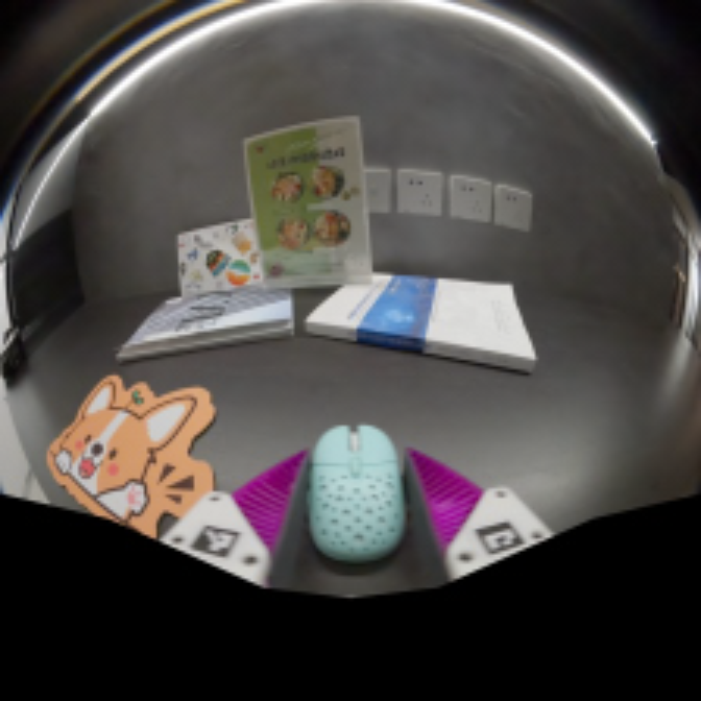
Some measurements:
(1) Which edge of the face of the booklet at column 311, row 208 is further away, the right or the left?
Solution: the left edge
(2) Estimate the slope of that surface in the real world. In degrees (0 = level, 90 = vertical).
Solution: 89 degrees
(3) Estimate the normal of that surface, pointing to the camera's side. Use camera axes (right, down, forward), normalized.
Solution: x=-0.13, y=0.52, z=-0.84
